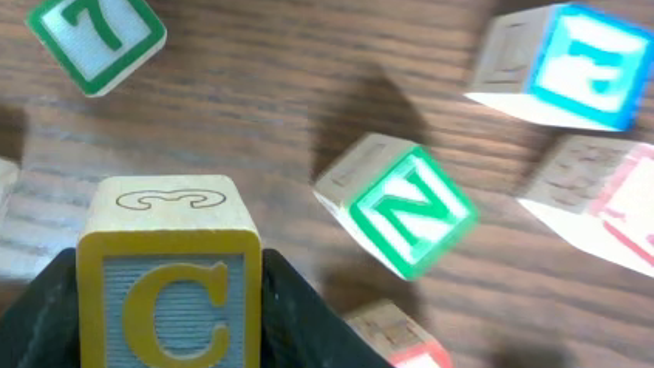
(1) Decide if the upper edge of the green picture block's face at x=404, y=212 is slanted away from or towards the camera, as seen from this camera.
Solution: towards
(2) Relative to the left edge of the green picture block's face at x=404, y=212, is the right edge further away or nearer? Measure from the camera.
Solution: further away
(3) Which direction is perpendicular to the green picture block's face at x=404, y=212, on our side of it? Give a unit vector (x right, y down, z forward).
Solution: x=0.30, y=0.18, z=-0.94
